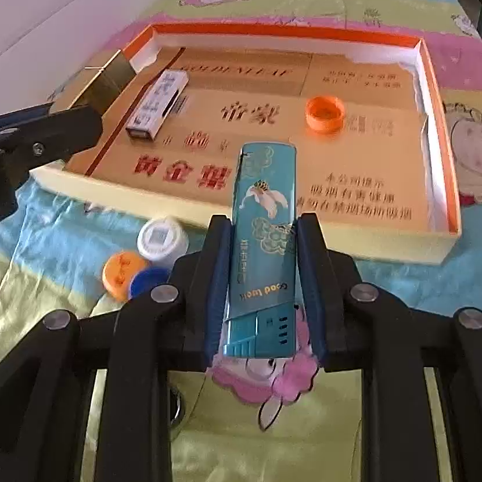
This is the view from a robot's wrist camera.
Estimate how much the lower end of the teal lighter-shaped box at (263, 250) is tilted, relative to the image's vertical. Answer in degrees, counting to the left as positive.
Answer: 1
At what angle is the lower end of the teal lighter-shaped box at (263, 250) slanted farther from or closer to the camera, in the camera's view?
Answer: closer by 21 degrees
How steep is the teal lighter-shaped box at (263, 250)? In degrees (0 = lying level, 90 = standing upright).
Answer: 10 degrees
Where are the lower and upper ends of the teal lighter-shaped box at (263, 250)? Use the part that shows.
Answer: (262, 358) and (265, 142)
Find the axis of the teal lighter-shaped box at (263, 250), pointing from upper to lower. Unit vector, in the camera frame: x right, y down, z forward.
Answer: x=-0.05, y=0.93, z=-0.35
